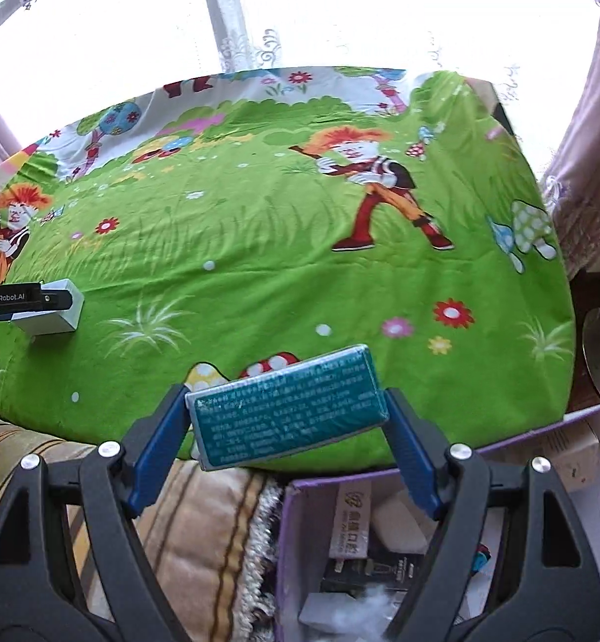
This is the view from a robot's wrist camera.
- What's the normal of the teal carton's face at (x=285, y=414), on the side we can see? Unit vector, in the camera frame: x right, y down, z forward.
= (-0.05, -0.23, -0.97)
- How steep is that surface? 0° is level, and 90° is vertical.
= 15°
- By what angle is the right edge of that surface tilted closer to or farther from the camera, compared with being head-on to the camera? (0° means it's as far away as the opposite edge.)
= 6° closer
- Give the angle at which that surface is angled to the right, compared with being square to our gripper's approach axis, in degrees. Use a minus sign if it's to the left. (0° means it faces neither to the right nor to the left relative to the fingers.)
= -6
